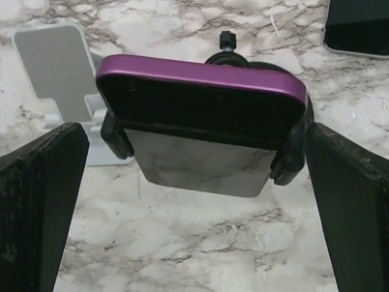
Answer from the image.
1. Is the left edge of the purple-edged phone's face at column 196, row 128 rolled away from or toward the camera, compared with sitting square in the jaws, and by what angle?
Away by 8 degrees
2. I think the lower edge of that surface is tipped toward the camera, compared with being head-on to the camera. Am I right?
No
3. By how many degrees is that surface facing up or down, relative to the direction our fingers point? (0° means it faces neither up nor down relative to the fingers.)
Down by 10 degrees
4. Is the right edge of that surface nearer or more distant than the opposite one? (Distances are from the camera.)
Nearer
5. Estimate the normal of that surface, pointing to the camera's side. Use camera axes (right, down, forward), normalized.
[-0.14, 0.93, -0.35]
